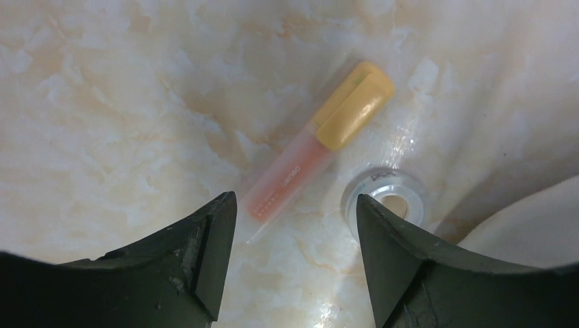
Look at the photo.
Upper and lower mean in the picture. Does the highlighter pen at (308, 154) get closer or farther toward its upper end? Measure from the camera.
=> closer
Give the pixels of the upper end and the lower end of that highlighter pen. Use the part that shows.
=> (384, 73) and (235, 232)
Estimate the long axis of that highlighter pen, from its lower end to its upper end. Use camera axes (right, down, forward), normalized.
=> x=0.66, y=-0.71, z=-0.26
